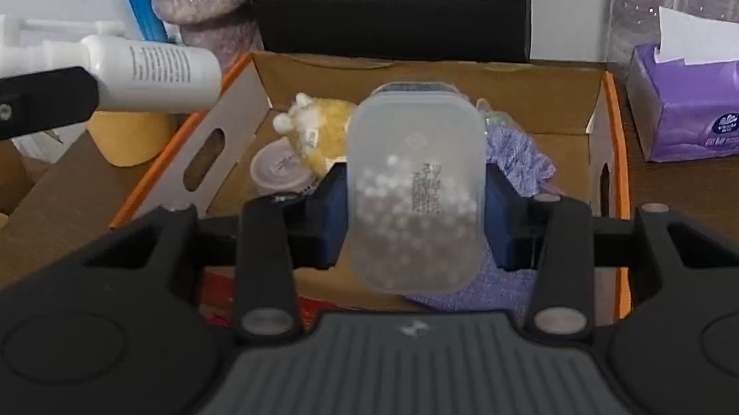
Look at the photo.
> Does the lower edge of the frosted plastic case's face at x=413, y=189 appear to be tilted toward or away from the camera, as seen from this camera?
away from the camera
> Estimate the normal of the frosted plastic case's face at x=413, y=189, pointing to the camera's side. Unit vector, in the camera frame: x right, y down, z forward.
[-0.09, 0.22, -0.97]
